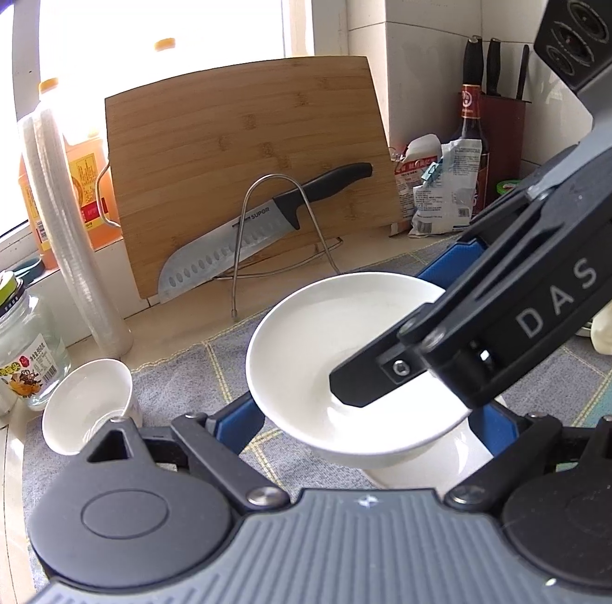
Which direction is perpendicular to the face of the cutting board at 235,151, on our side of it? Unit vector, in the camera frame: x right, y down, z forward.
x=0.30, y=0.15, z=-0.94
